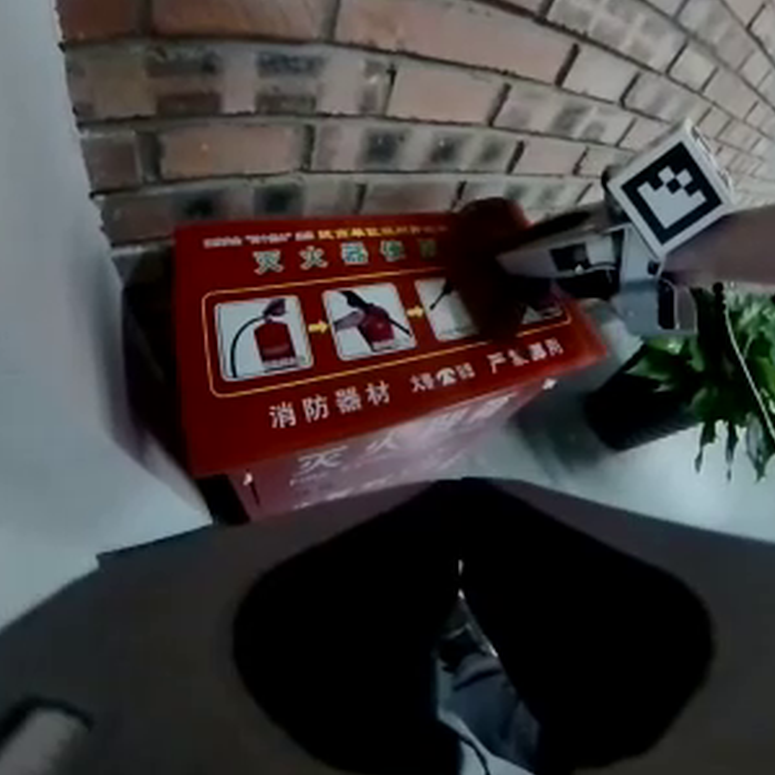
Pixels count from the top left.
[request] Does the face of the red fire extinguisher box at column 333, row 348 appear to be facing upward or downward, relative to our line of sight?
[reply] up
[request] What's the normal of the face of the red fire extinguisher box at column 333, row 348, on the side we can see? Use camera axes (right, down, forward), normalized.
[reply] [0.23, -0.35, -0.91]
